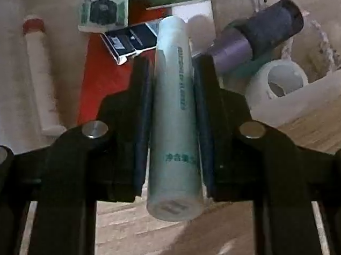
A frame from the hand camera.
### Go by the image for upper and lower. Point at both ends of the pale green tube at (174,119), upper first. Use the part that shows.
(172,16) and (175,221)

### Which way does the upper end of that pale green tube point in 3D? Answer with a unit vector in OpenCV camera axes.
(0.00, -0.78, 0.62)

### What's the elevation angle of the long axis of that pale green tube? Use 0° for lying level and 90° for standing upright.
18 degrees

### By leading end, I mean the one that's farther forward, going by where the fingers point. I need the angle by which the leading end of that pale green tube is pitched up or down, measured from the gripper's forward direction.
11 degrees up

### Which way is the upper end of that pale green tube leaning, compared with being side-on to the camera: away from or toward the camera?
Away from the camera

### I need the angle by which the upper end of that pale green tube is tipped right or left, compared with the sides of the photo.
1 degree left

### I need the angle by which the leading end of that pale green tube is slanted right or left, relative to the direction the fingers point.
0 degrees

